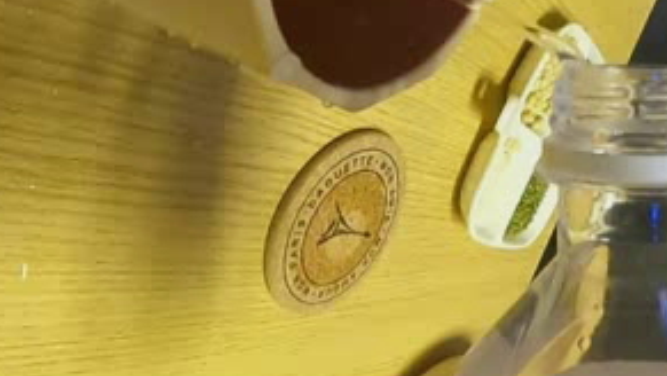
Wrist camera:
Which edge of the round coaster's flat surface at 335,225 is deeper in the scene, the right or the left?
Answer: the right edge
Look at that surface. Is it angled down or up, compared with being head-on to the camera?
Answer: down
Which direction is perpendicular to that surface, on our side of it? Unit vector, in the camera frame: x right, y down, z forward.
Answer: [0.76, 0.29, -0.58]
